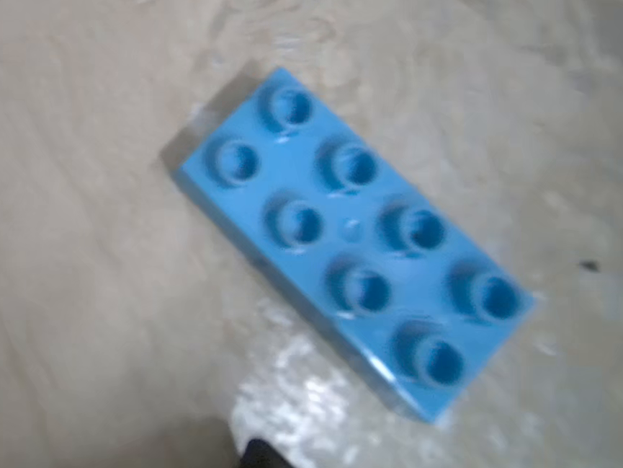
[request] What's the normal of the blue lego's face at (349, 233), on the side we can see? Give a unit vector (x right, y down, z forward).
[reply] x=0.45, y=-0.13, z=-0.88
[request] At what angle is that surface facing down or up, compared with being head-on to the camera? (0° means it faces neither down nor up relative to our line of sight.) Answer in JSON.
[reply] {"direction": "up", "degrees": 9}
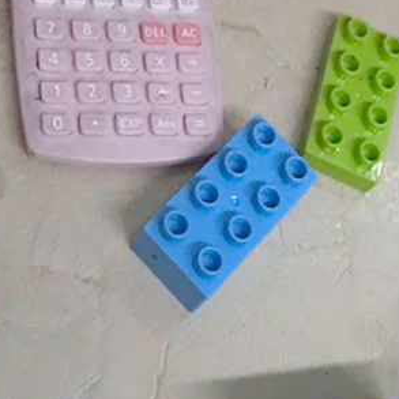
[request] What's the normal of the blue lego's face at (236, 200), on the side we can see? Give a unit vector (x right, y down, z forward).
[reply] x=0.30, y=-0.35, z=-0.89
